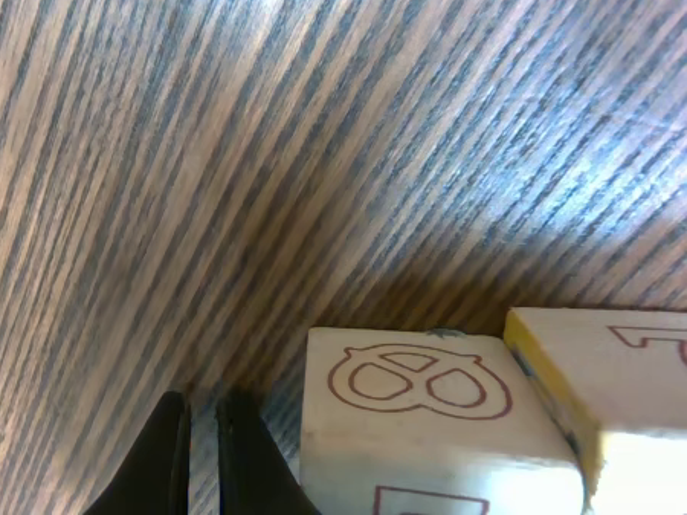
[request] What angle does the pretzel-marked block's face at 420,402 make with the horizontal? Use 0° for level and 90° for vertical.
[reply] 87 deg
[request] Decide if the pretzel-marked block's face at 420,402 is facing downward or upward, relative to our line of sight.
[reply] Upward
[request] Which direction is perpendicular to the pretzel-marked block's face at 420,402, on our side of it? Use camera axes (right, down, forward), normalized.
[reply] x=0.04, y=-0.91, z=-0.42
